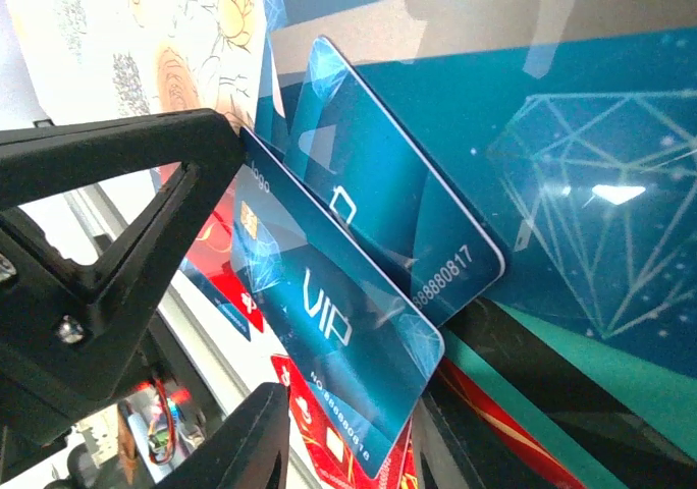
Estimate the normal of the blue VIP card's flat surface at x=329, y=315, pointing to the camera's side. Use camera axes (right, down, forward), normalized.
x=-0.78, y=0.22, z=-0.58
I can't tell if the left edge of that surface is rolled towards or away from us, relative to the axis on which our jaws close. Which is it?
Away.
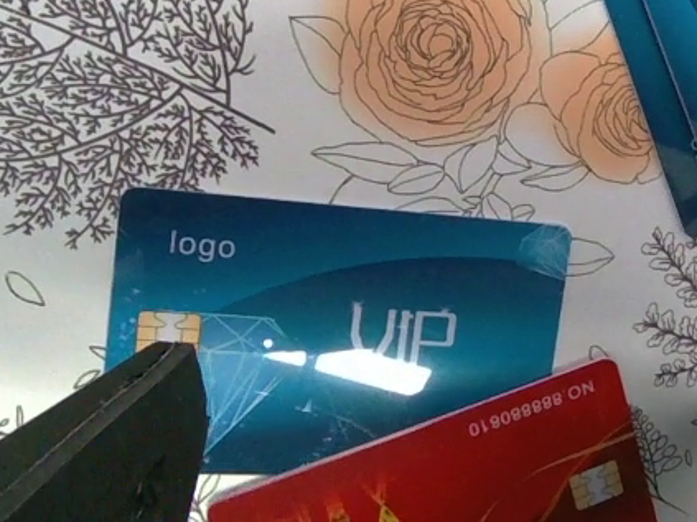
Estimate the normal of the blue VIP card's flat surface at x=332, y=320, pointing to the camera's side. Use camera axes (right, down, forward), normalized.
x=0.06, y=0.28, z=-0.96
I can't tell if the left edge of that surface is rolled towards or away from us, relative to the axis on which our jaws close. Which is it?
Towards.
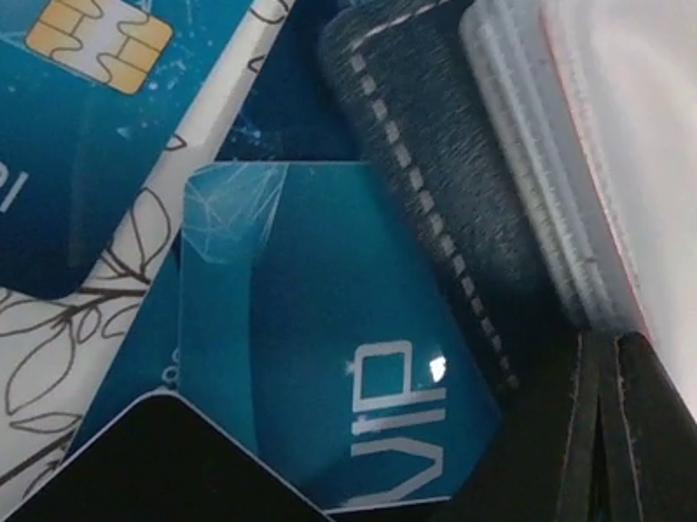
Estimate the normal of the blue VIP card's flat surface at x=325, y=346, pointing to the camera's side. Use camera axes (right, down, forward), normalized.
x=0.11, y=0.29, z=-0.95
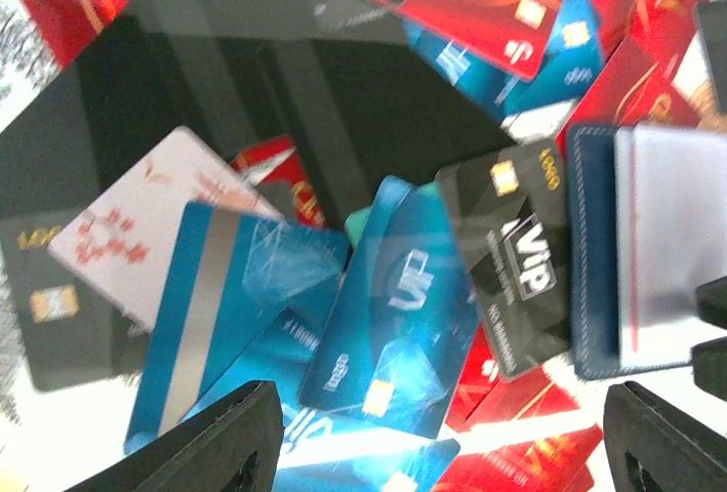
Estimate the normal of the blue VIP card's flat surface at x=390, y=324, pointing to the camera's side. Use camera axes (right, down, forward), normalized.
x=0.14, y=-0.01, z=-0.99
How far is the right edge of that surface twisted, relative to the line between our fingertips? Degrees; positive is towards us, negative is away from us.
-19
